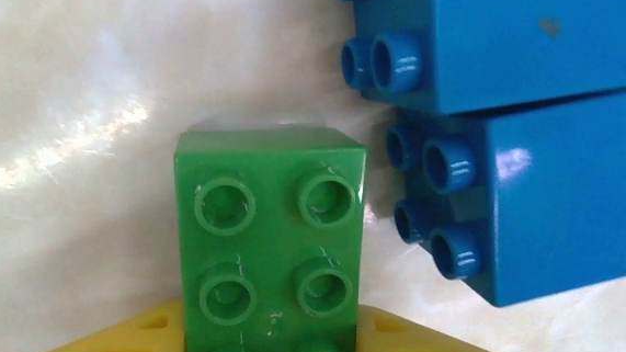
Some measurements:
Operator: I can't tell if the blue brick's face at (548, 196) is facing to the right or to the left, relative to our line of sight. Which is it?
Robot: right
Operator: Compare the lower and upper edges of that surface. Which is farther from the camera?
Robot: lower
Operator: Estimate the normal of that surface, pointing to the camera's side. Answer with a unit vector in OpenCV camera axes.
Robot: [0.21, 0.25, -0.95]
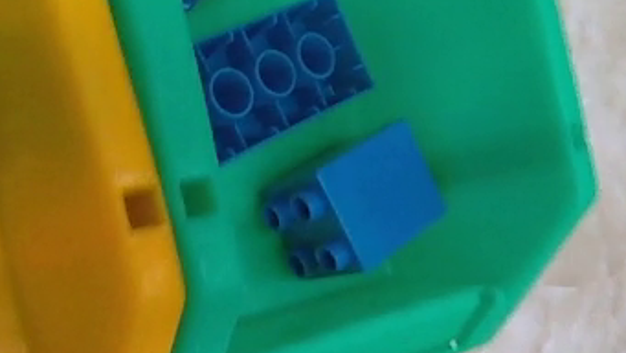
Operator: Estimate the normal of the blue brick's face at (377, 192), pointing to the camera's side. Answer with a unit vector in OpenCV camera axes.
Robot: [0.55, -0.20, -0.81]
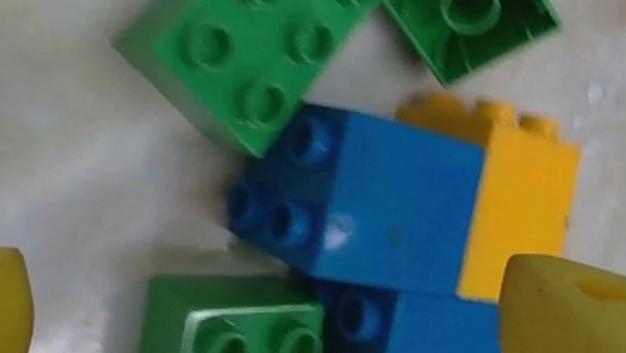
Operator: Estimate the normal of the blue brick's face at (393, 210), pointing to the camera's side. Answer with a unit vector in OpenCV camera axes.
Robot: [0.57, 0.20, -0.80]
